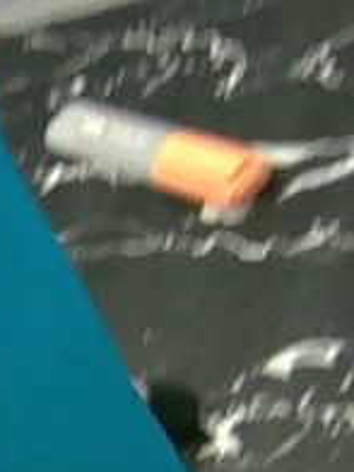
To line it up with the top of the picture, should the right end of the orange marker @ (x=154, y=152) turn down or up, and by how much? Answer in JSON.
{"turn": "up", "degrees": 19}
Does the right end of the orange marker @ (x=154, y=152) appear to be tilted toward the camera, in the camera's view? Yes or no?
yes
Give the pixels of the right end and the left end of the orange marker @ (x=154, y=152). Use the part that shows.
(x=262, y=189) and (x=51, y=116)
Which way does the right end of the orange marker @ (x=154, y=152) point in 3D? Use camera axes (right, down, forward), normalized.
[0.68, 0.34, -0.65]
